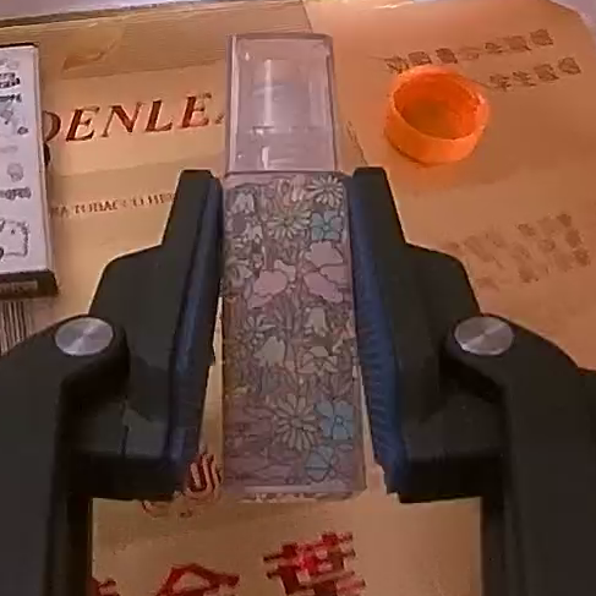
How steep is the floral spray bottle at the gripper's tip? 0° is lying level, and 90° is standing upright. 7°
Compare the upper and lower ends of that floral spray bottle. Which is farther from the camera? upper
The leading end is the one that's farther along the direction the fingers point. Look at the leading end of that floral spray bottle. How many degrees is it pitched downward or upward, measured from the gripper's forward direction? up by 37°
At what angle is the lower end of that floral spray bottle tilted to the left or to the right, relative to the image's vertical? right by 2°
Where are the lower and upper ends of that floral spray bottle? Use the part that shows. (299, 502) and (280, 36)
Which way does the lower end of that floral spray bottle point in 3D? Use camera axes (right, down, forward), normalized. [0.04, 0.97, -0.25]
